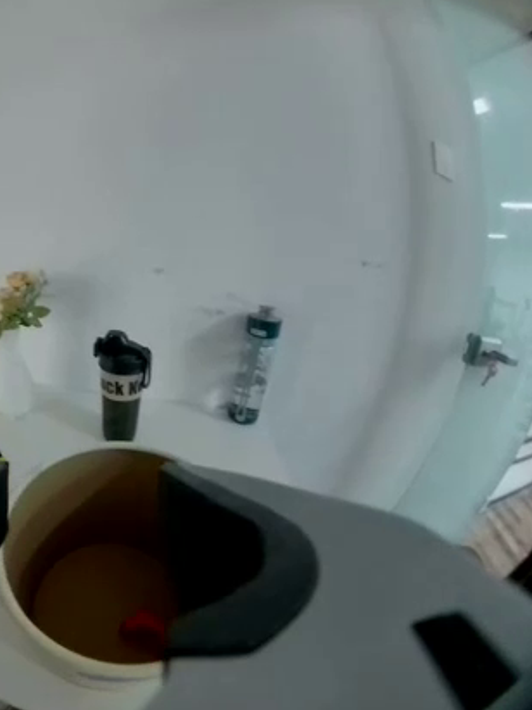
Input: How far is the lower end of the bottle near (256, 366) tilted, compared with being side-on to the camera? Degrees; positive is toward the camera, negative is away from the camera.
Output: -25
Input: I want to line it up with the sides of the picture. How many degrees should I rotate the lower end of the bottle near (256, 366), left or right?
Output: turn it 13° right
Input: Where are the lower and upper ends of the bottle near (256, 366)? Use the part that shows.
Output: (240, 424) and (267, 307)
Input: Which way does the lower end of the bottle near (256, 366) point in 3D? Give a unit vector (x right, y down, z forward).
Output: (-0.20, 0.91, 0.36)
